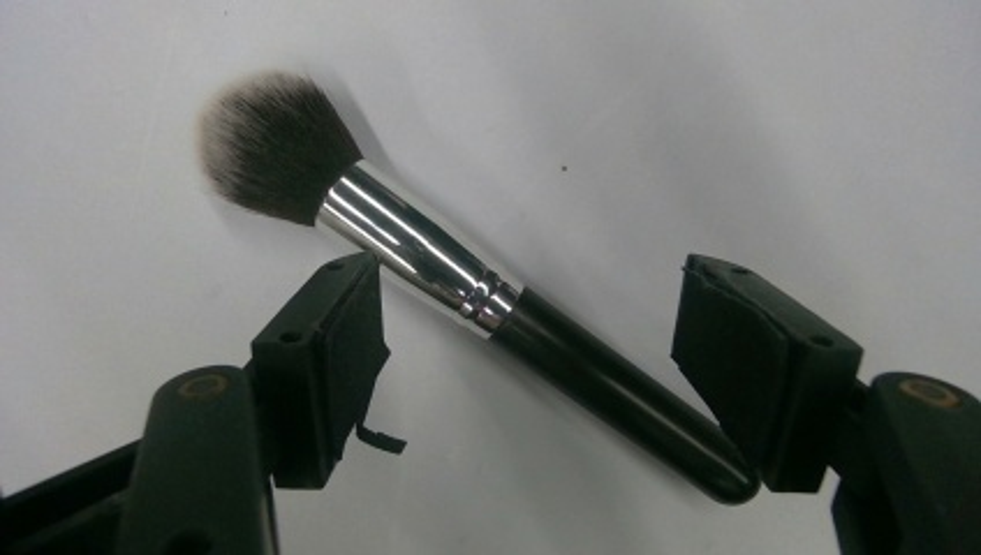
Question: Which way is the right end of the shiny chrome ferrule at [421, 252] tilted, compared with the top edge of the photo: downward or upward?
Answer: down

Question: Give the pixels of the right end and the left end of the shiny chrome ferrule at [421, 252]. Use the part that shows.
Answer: [505, 318] and [333, 184]

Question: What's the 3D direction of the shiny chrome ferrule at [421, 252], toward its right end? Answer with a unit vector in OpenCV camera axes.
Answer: [0.78, 0.61, 0.10]

